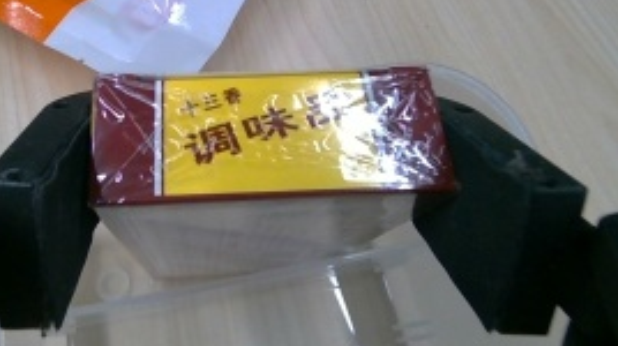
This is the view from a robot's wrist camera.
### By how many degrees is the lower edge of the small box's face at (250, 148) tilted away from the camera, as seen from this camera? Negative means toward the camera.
-19

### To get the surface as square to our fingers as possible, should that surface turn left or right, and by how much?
turn it 1 degree left

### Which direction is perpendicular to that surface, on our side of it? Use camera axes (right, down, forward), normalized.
(0.21, -0.28, -0.94)

